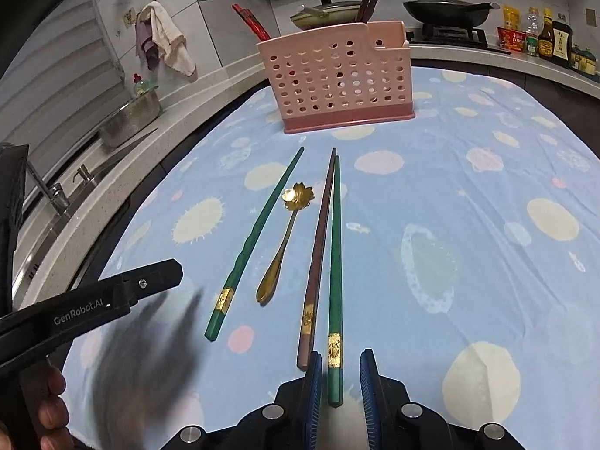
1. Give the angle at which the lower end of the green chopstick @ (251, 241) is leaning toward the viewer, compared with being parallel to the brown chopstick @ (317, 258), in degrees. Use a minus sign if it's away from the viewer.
-5
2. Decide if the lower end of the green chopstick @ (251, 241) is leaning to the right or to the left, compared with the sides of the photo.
To the left
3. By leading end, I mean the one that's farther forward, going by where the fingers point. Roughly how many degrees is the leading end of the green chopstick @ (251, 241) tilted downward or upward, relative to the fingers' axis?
Upward by 44°
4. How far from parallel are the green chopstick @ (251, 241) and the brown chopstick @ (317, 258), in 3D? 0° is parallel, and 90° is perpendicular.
7°
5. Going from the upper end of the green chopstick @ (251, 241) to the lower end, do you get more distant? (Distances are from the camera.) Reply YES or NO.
NO
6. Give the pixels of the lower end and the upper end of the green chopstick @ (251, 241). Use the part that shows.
(208, 340) and (303, 146)
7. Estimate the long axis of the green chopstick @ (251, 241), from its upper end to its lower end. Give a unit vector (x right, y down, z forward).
(-0.27, 0.69, -0.67)
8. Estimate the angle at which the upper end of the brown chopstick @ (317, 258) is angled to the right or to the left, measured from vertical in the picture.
To the right by 8°
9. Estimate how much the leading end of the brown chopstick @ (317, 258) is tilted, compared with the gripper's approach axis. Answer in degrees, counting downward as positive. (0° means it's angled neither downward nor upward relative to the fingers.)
-43
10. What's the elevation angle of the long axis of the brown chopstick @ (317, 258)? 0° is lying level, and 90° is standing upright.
1°
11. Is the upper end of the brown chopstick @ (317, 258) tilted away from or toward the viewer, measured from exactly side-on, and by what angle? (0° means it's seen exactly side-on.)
Away from the viewer by 49°
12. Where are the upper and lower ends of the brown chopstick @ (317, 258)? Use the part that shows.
(334, 147) and (302, 370)
